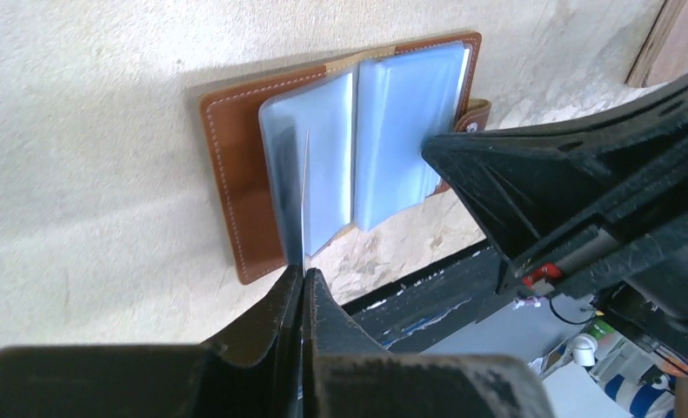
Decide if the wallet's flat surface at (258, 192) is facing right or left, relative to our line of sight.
right
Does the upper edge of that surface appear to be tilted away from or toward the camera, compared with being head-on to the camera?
toward
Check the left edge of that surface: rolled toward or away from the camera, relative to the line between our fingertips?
toward
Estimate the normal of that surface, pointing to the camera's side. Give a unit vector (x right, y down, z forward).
x=0.57, y=0.50, z=-0.65
